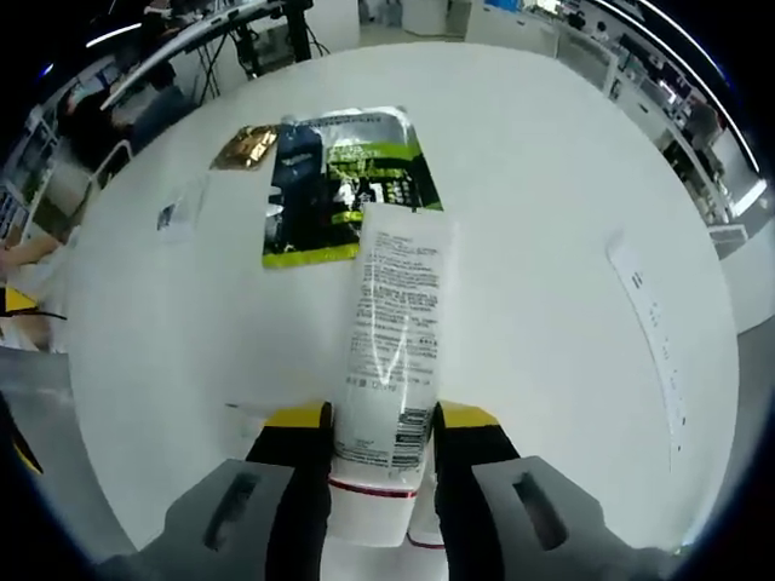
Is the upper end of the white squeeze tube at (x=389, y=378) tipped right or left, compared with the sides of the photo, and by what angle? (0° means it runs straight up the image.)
Right by 7 deg
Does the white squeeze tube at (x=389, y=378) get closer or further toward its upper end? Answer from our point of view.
Further
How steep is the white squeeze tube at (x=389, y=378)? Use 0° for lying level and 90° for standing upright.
7 deg
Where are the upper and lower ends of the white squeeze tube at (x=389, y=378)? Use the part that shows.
(x=409, y=206) and (x=364, y=545)
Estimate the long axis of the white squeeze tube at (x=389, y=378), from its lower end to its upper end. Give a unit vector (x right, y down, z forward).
x=0.12, y=-0.89, z=0.43
